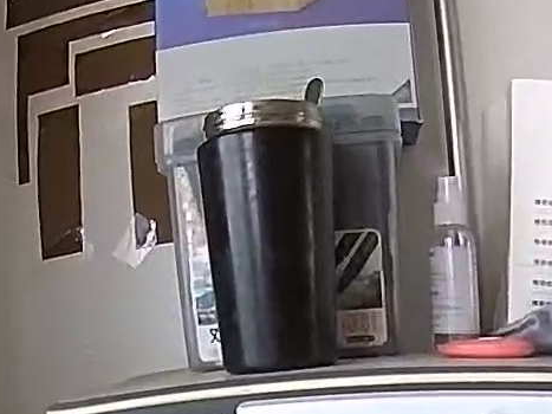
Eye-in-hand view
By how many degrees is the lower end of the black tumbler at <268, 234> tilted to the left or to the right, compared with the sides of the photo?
To the right by 8°
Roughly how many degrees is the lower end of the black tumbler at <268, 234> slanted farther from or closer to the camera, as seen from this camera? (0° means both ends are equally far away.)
Closer to the camera by 5°
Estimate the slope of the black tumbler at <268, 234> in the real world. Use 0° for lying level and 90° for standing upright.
85°
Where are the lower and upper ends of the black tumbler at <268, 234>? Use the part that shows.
<289, 370> and <249, 100>
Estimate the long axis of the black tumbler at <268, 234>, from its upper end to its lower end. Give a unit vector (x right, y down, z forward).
[0.15, 0.98, -0.12]
